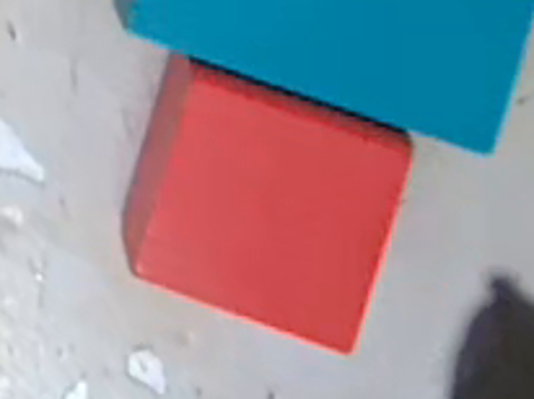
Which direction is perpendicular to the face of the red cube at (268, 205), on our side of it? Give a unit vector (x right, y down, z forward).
x=0.13, y=0.39, z=-0.91
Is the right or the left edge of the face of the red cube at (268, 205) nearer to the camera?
the left edge
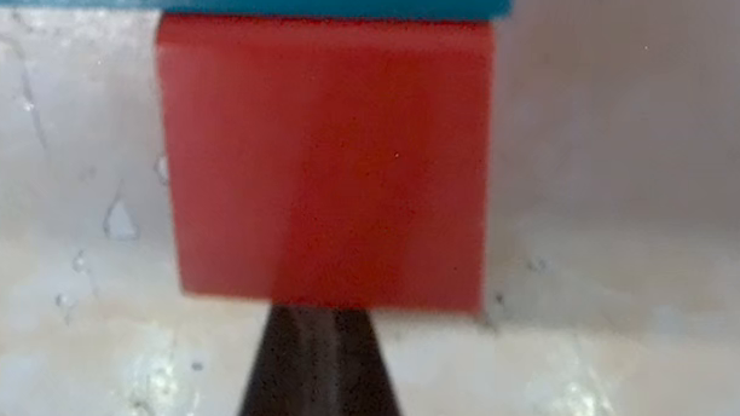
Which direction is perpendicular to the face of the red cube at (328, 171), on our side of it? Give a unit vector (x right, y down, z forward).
x=-0.05, y=0.66, z=-0.75
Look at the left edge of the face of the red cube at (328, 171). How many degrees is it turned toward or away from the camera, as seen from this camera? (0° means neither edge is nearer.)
away from the camera by 7°
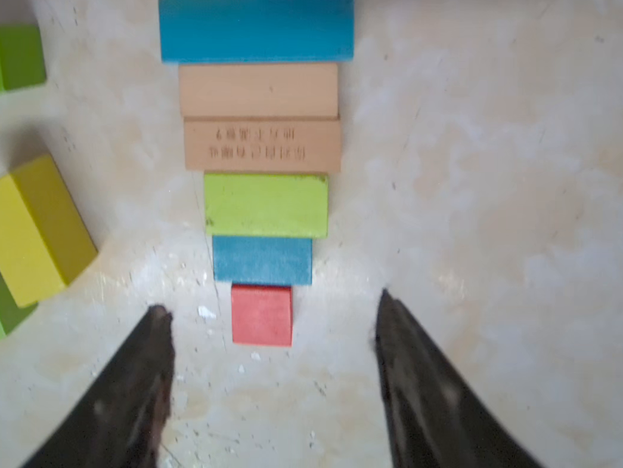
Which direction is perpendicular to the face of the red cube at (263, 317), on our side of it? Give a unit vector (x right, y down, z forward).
x=-0.03, y=0.43, z=-0.90
